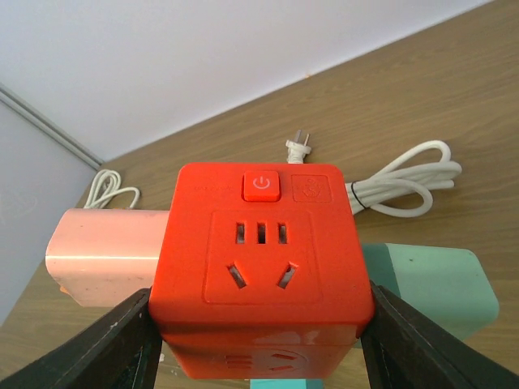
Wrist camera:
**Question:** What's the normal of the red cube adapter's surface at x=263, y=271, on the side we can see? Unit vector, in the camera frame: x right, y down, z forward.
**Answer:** [0.01, -0.64, -0.77]

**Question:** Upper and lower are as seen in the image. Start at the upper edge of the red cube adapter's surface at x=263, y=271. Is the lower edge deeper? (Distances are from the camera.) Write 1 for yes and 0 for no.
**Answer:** 0

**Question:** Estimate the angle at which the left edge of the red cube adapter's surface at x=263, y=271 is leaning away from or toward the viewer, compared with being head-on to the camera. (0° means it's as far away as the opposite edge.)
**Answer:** Toward by 1°.

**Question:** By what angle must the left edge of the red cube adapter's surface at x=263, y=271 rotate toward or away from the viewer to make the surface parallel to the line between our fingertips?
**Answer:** Turn it away from the viewer by 1°.

